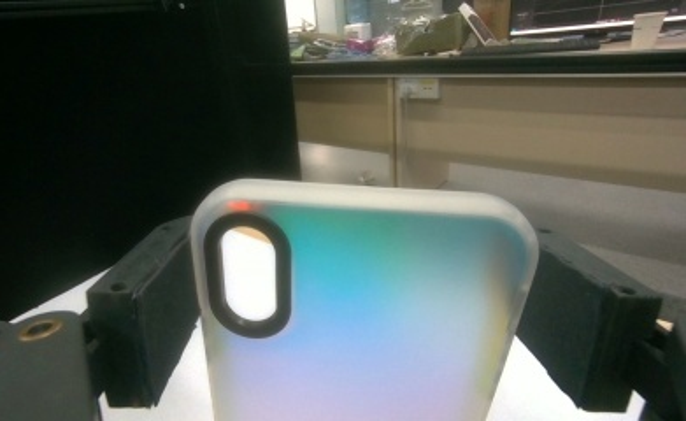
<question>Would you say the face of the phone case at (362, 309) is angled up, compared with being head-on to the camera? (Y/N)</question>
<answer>N</answer>
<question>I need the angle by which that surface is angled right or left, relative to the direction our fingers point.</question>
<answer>4 deg left.</answer>
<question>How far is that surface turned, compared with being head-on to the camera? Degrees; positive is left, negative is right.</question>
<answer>-3</answer>
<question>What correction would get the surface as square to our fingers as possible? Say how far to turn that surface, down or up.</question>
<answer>Turn it 4 deg up.</answer>
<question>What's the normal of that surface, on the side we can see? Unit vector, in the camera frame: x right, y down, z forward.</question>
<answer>[0.01, 0.37, -0.93]</answer>
